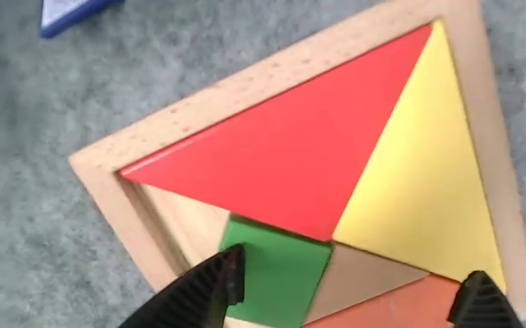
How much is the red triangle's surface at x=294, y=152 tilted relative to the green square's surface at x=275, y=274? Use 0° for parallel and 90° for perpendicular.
2 deg

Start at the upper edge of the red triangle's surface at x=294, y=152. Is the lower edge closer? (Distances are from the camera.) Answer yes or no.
no

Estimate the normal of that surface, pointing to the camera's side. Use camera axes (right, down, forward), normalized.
(0.04, 0.32, -0.95)

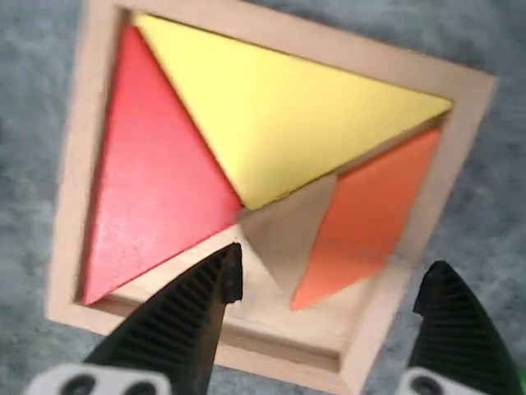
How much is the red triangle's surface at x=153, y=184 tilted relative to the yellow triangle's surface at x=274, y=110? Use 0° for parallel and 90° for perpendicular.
1 deg

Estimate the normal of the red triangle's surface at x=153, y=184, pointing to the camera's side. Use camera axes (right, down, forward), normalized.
(-0.11, 0.29, -0.95)

